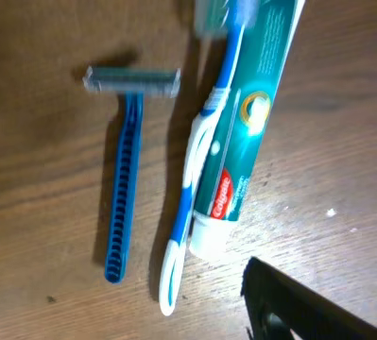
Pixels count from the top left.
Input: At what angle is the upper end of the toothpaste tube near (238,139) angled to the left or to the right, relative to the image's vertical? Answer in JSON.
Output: {"direction": "right", "degrees": 17}
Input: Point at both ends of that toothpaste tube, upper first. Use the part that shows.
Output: (280,0) and (202,257)
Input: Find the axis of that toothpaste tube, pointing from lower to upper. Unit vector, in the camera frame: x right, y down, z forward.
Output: [0.26, -0.96, -0.09]
